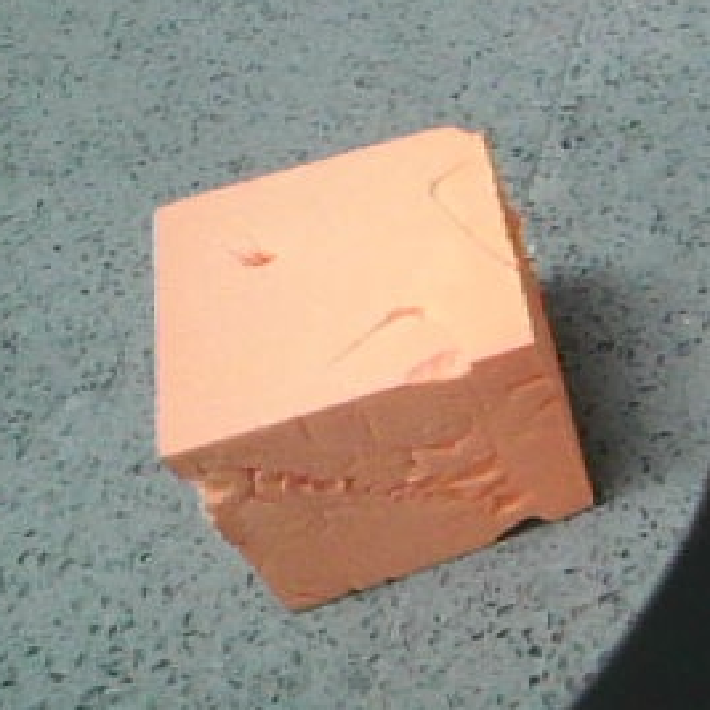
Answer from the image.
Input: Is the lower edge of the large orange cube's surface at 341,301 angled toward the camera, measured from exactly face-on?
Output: Yep.
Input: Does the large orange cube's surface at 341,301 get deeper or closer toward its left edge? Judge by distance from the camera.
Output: Deeper.
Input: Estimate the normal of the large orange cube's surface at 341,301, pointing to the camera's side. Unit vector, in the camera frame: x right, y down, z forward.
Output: [-0.30, -0.57, -0.76]
